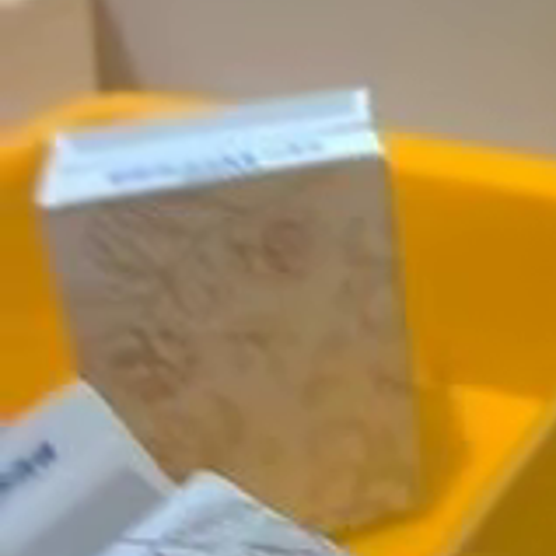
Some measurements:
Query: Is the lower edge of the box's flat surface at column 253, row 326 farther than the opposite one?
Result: yes
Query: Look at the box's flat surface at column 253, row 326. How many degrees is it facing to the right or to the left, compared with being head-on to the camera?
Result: to the right by 6°
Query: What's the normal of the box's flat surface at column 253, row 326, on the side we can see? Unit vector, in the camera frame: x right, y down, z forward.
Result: (0.09, 0.49, -0.87)
